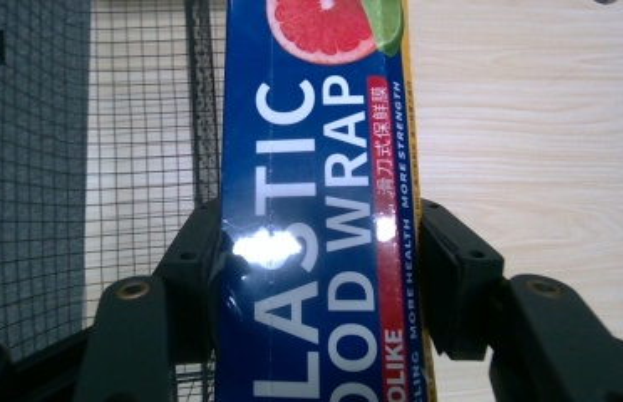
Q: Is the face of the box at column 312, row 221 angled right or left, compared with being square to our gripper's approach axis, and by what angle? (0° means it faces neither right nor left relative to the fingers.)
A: 6 degrees left.
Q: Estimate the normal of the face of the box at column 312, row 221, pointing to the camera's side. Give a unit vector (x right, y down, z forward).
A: x=-0.01, y=-0.20, z=-0.98
